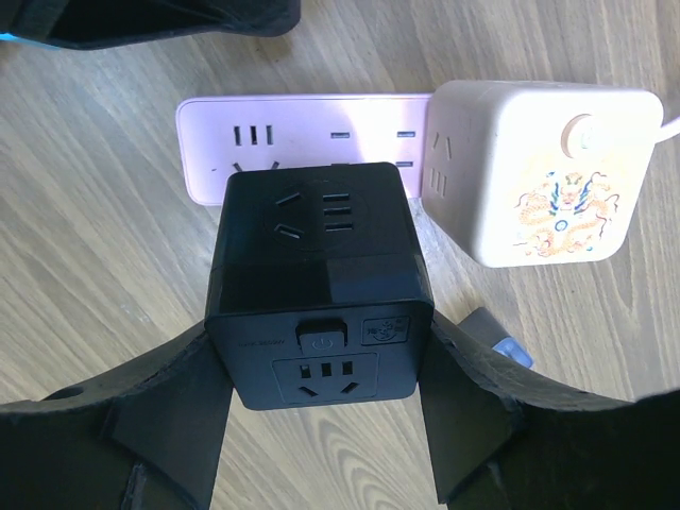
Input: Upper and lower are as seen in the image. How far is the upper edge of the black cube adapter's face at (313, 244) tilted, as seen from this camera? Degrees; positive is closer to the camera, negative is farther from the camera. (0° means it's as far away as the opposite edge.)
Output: -41
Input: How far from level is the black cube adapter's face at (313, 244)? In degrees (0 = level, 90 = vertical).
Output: 63 degrees
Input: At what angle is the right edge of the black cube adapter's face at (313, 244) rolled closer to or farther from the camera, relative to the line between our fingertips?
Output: 0 degrees
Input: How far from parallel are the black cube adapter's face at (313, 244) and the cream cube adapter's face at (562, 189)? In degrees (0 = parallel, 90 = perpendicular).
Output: 63 degrees
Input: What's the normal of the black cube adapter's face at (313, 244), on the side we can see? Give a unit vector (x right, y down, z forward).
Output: x=-0.02, y=-0.64, z=-0.77
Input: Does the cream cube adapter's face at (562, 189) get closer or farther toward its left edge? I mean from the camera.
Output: Closer
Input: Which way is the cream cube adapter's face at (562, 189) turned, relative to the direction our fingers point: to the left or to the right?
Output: To the right
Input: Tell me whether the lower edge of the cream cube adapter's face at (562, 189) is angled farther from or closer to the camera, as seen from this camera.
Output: Farther from the camera
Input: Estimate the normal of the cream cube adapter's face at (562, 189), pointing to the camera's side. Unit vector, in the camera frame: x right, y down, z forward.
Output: x=0.14, y=0.39, z=-0.91
